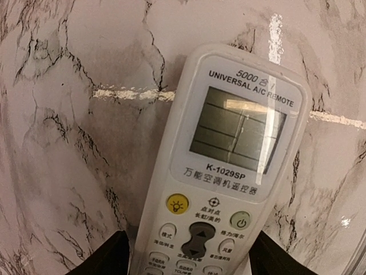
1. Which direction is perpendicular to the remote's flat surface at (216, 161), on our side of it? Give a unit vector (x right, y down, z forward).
(-0.09, 0.14, -0.99)
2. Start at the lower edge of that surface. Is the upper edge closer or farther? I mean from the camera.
Closer.
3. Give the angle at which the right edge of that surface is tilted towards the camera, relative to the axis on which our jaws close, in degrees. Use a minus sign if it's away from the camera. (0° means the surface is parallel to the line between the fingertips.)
4
